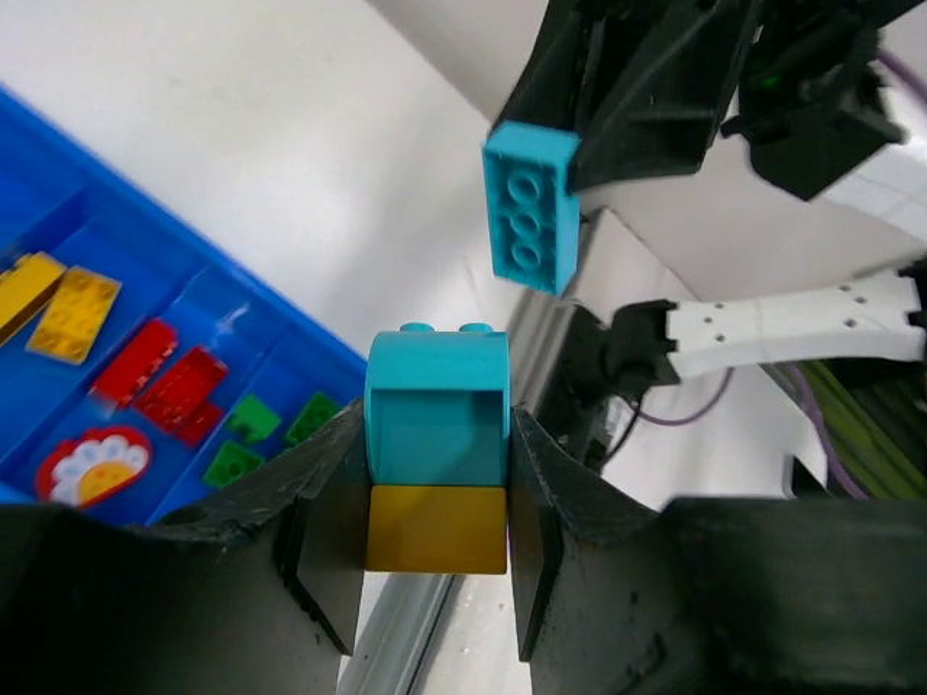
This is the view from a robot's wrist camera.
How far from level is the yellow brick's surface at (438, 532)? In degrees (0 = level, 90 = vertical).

41 deg

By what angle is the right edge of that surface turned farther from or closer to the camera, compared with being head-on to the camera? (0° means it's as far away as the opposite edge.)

7 deg closer to the camera

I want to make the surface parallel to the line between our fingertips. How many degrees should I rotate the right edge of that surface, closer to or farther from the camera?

turn it 4 deg farther from the camera

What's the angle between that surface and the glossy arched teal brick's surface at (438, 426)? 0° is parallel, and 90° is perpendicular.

4 deg

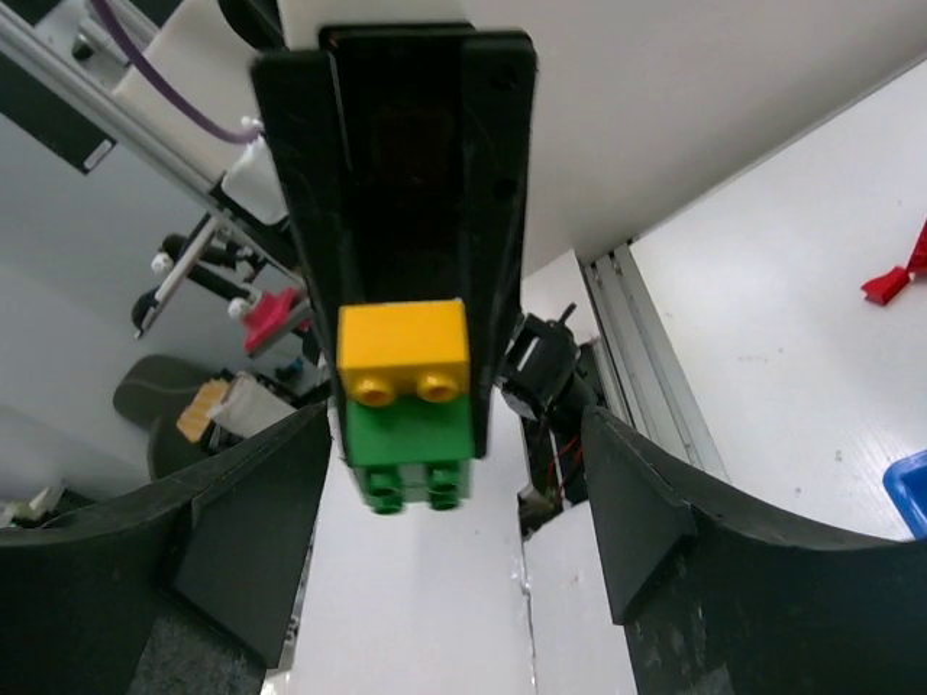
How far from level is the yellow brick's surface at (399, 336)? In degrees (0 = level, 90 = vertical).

41 deg

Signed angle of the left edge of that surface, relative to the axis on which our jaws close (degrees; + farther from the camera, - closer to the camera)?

0

